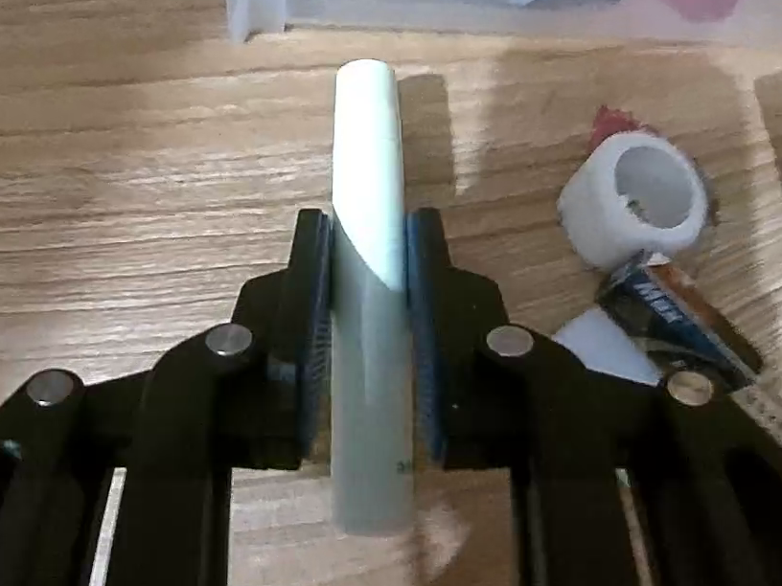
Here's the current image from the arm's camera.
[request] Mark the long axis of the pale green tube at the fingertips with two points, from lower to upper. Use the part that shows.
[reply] (370,534) and (369,59)
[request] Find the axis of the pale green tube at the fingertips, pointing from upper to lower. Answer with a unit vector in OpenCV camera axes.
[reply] (0.02, 0.96, -0.29)
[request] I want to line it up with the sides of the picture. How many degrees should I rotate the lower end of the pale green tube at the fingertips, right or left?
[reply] 0°
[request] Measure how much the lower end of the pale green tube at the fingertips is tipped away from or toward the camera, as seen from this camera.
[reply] 19° toward
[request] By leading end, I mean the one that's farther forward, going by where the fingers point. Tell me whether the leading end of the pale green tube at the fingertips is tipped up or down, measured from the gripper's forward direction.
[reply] Up
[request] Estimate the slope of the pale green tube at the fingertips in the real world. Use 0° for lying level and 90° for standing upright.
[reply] 0°
